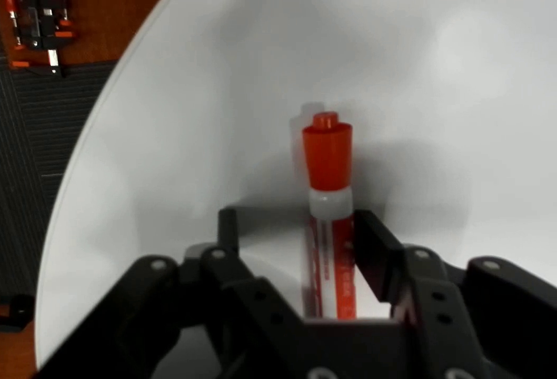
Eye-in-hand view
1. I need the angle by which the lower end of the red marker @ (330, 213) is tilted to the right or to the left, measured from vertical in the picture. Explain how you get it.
Ends: lower (336, 318); upper (325, 112)
Result: right by 3 deg
